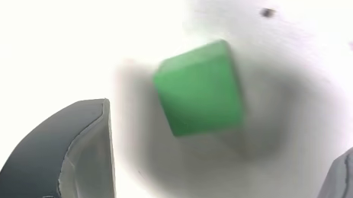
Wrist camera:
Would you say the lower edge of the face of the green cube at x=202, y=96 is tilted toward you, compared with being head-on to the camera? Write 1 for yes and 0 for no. 0
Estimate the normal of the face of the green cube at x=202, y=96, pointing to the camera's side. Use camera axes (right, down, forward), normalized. [-0.12, 0.35, -0.93]
